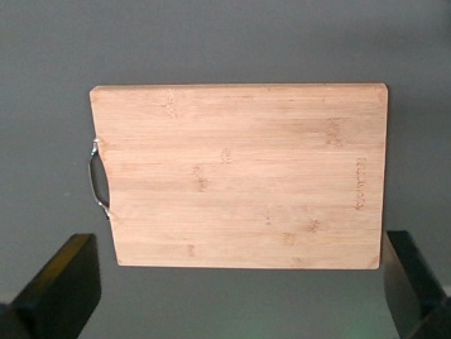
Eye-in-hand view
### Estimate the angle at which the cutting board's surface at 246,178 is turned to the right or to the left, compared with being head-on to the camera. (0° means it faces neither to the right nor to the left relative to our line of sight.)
7° left.

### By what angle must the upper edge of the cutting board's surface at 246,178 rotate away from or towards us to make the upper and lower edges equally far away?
Turn it 30° away from us.

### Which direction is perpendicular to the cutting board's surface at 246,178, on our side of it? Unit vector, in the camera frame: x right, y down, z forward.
(-0.15, 0.48, -0.87)

